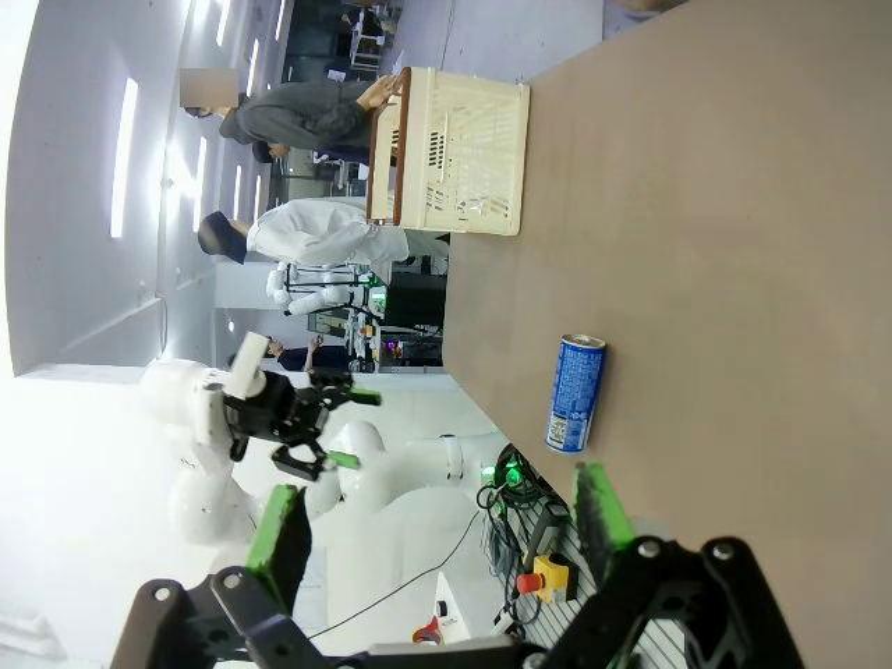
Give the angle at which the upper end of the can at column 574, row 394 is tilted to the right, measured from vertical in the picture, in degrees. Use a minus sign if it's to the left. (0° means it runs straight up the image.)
9
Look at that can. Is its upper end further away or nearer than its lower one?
nearer
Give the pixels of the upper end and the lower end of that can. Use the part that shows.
column 583, row 335 and column 565, row 453
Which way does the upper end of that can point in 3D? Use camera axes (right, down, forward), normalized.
x=0.06, y=-0.97, z=-0.24
